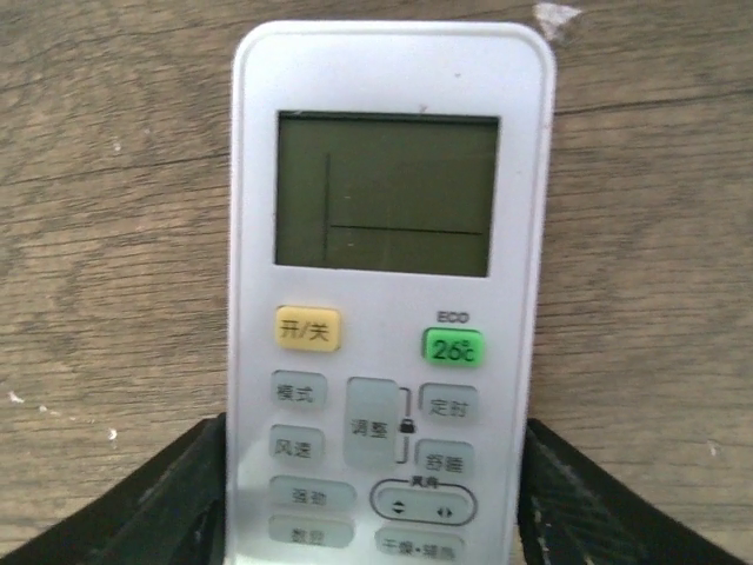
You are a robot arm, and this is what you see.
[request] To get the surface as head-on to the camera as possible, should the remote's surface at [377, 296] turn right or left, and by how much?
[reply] Turn it right by 5°
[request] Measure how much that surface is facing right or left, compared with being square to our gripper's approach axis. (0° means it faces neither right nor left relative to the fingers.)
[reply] Left by 5°
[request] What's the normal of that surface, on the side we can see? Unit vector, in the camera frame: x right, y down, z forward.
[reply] [-0.09, 0.09, -0.99]
